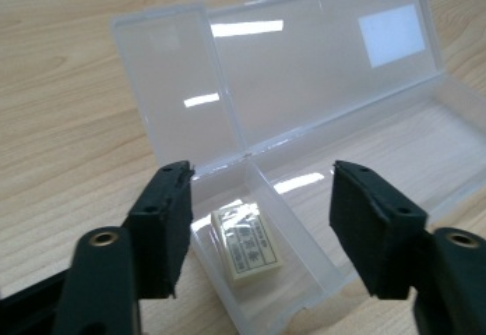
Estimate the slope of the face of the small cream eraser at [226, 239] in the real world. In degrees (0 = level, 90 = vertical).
3°
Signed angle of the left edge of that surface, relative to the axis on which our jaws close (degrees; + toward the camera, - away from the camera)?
5
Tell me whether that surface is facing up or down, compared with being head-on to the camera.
up
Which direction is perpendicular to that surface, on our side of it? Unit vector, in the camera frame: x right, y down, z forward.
(0.12, -0.63, -0.77)
